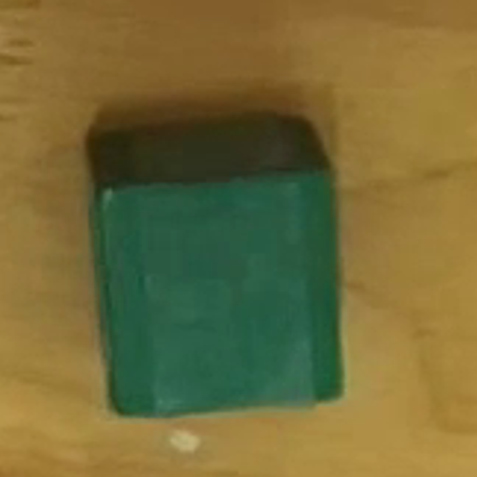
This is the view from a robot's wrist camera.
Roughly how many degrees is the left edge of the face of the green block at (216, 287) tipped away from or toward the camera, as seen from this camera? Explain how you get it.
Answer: Normal (right, down, forward): x=0.09, y=0.33, z=-0.94
Result: 5 degrees toward
